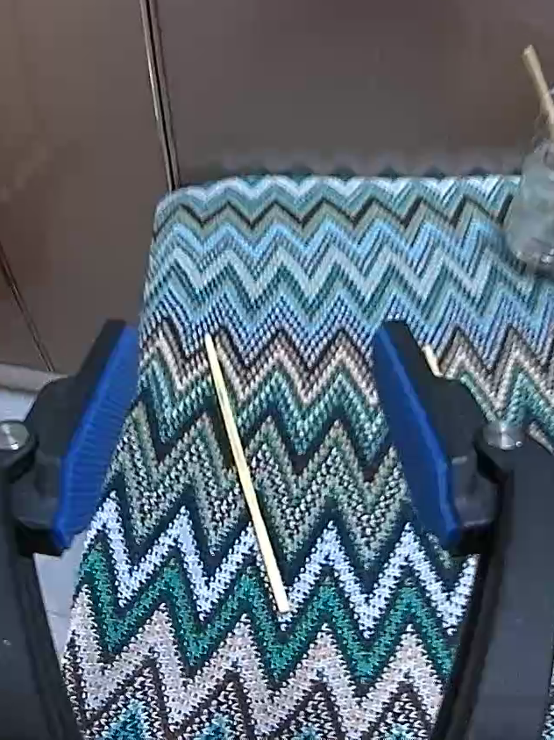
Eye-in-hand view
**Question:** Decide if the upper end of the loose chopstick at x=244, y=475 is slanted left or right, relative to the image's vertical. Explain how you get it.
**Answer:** Ends: upper x=206, y=333; lower x=286, y=613
Result: left

